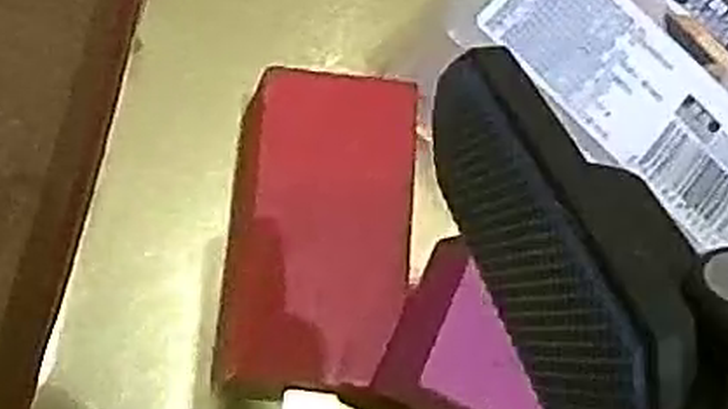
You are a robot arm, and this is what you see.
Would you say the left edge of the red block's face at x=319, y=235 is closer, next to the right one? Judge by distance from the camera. yes
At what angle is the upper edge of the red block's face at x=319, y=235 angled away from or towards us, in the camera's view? away from us by 11°
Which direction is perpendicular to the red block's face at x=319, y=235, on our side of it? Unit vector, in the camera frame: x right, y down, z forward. (0.22, -0.22, -0.95)
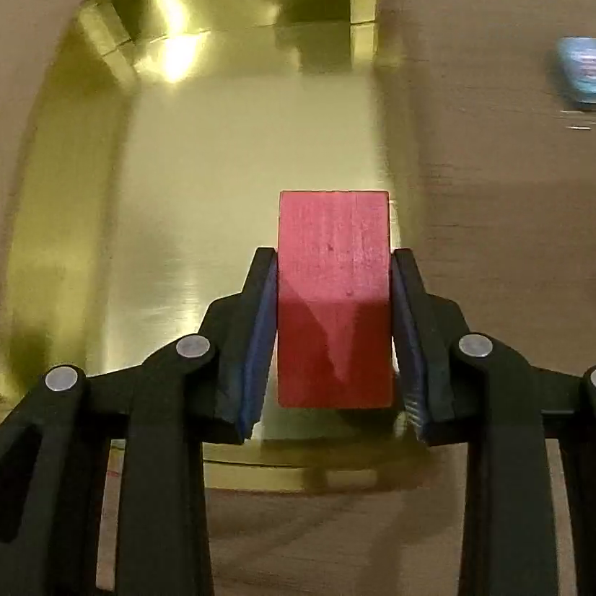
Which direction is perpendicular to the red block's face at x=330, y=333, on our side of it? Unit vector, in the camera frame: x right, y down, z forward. (-0.13, 0.00, -0.99)
